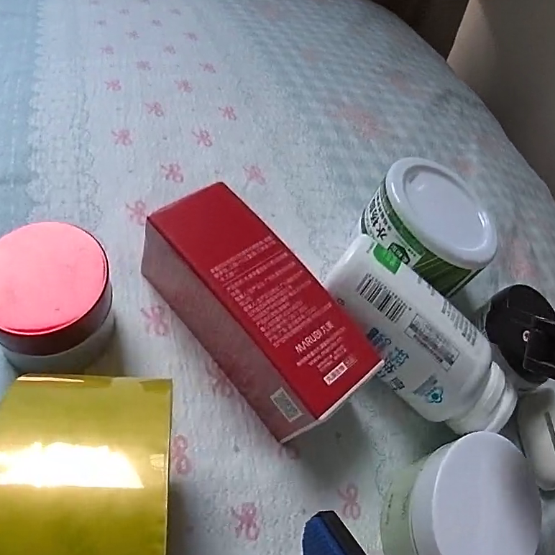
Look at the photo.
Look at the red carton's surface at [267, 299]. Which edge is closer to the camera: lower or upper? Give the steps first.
Normal (right, down, forward): [0.31, -0.52, -0.80]
Result: The lower edge

